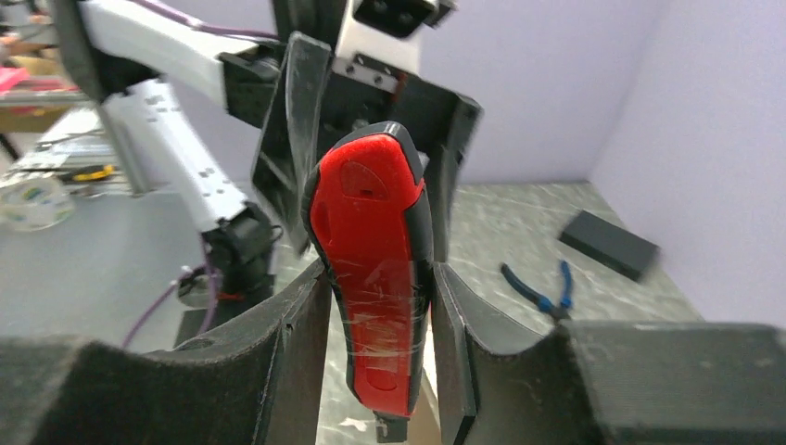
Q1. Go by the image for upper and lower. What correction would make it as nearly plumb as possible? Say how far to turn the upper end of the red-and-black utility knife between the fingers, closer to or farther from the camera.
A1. turn it 9 degrees closer to the camera

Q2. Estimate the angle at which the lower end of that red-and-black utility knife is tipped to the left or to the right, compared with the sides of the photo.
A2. 7 degrees right

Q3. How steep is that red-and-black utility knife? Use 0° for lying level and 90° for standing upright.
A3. 78 degrees

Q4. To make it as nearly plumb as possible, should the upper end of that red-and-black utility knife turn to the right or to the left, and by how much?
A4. turn it 8 degrees right

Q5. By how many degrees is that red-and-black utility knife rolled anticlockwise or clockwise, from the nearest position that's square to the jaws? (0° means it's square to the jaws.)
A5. 4 degrees anticlockwise

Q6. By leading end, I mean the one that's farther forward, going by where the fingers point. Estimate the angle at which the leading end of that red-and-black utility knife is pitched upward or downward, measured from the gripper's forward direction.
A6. 71 degrees up

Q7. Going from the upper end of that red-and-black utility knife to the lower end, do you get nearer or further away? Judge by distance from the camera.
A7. further away

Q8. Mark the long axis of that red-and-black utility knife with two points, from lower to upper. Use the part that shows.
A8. [394, 419] and [355, 124]

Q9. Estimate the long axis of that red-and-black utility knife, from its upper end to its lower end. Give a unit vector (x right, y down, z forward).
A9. (0.08, 0.85, 0.52)

